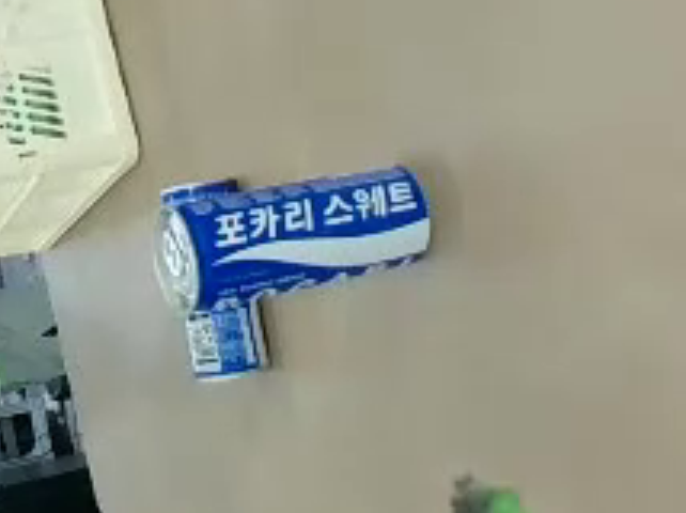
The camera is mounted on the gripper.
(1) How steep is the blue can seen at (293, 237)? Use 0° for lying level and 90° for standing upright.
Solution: 81°.
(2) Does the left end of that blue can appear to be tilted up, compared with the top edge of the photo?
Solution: Nope.
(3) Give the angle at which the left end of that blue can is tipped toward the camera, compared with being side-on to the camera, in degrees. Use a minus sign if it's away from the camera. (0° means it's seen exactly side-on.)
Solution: 18
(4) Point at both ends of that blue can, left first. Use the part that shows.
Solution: (157, 263) and (429, 211)
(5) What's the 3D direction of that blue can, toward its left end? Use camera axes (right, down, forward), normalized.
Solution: (-0.92, 0.18, -0.34)
